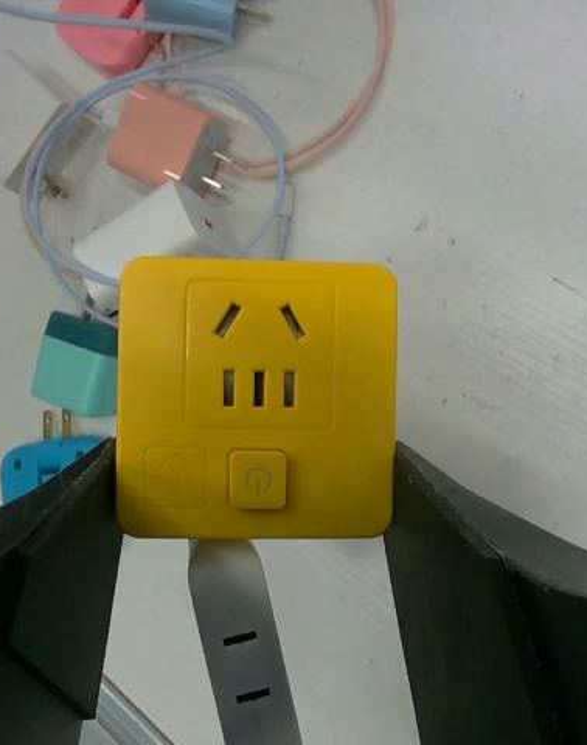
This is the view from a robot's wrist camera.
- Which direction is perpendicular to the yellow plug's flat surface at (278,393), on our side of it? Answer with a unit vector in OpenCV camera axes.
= x=0.12, y=-0.02, z=-0.99
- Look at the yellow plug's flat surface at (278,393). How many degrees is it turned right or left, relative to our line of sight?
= right by 6 degrees
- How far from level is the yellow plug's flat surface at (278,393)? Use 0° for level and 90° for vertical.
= 25 degrees
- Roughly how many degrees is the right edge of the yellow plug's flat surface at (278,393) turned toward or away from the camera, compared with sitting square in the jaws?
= away by 4 degrees
